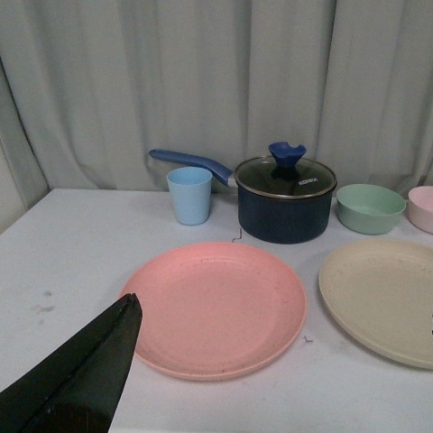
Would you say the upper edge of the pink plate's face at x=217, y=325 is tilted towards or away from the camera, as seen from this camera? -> Away from the camera.
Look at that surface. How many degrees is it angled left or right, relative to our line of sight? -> Left by 3°.
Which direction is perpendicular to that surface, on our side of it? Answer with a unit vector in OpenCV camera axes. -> (-0.04, -0.87, -0.50)
